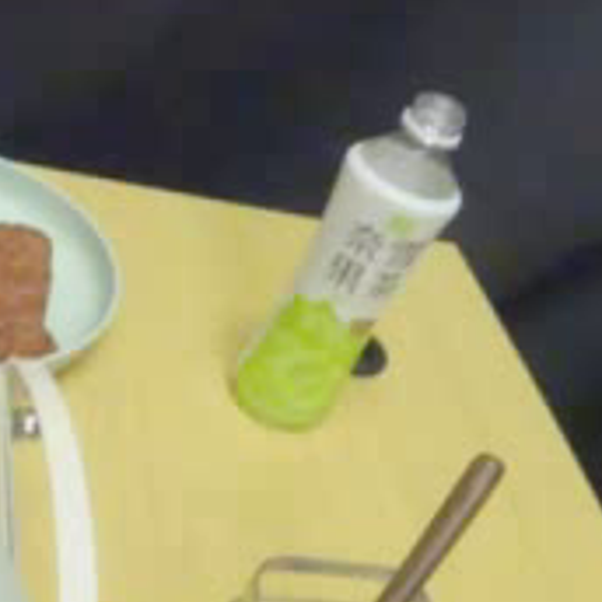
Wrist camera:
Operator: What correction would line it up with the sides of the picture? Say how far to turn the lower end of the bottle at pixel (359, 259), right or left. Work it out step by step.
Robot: Ends: lower (265, 421); upper (446, 94)
Result: turn it 29 degrees right
